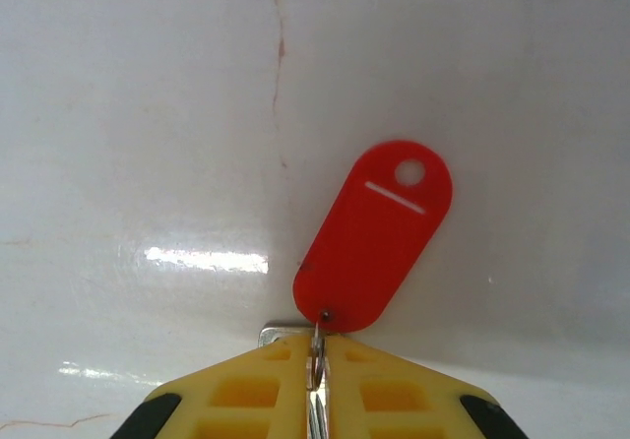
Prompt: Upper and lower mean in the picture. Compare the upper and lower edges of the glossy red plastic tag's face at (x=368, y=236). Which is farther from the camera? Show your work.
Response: Normal (right, down, forward): [-0.18, 0.32, -0.93]
Result: lower

